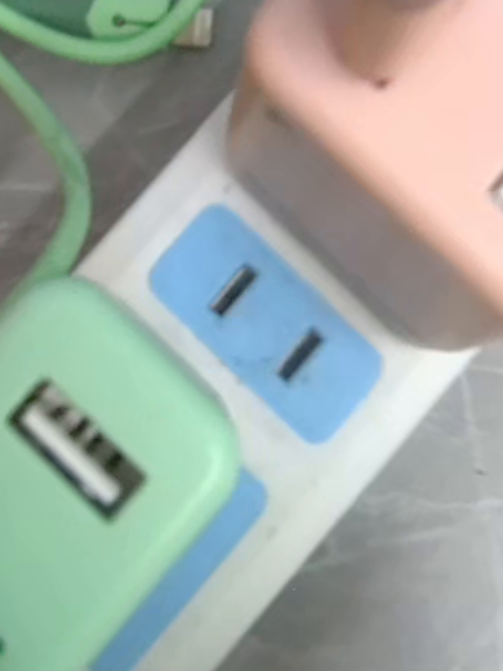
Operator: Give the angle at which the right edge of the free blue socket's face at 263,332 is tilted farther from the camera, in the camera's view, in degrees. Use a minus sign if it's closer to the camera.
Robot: 0
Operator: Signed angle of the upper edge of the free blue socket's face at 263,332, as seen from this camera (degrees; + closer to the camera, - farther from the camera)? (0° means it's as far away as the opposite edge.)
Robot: -4
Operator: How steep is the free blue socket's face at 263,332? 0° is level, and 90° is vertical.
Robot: 2 degrees
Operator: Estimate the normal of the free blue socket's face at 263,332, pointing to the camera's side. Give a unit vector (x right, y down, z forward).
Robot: (-0.01, -0.06, -1.00)
